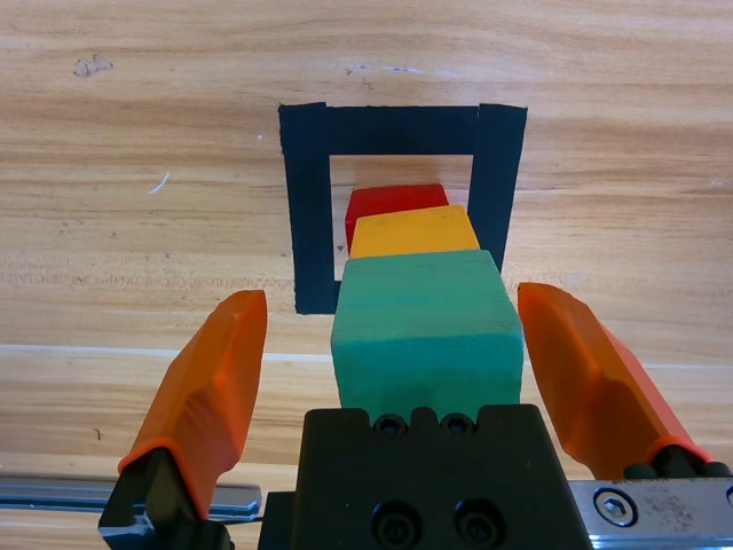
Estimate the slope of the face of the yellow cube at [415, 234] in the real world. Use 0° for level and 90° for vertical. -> 88°
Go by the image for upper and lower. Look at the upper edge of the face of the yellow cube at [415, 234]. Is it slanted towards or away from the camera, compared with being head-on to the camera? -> away from the camera
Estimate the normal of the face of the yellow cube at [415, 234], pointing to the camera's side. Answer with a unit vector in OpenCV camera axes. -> x=-0.15, y=-0.86, z=-0.50
